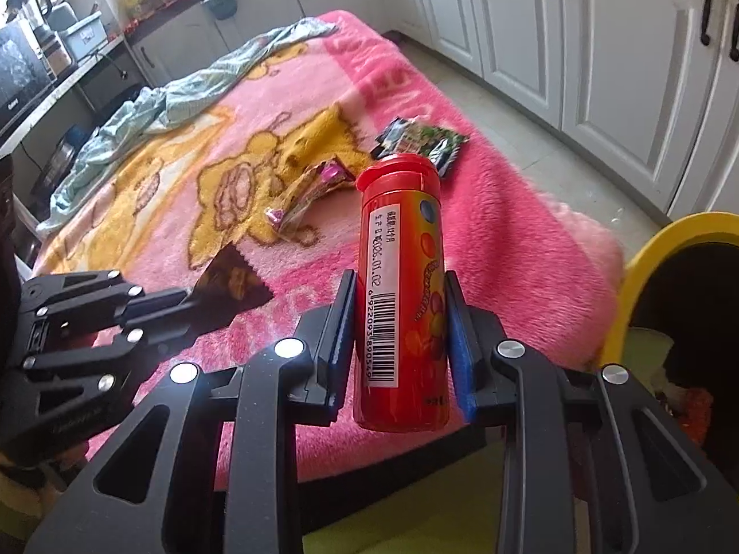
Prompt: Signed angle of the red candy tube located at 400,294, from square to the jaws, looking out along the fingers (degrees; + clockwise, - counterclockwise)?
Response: -2

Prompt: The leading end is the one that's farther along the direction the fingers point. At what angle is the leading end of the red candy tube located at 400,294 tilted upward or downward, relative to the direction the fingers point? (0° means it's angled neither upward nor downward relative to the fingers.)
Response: Upward by 47 deg

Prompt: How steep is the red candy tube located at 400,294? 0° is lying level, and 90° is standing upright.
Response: 14 deg

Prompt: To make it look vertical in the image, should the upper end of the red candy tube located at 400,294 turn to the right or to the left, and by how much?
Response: Turn it to the right by 1 deg

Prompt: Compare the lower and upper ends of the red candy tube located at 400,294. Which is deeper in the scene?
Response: The upper end

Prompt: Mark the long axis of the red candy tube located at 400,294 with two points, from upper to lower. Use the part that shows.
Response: 397,153 and 403,433

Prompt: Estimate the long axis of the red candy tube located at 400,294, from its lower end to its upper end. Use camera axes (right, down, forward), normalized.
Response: (0.01, -0.97, 0.26)

